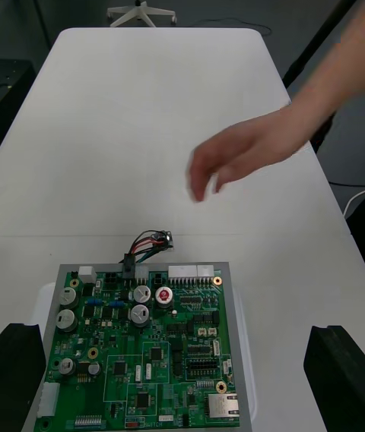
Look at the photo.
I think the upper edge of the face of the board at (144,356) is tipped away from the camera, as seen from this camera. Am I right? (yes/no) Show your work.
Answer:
Normal (right, down, forward): x=0.02, y=-0.54, z=-0.84
Result: yes
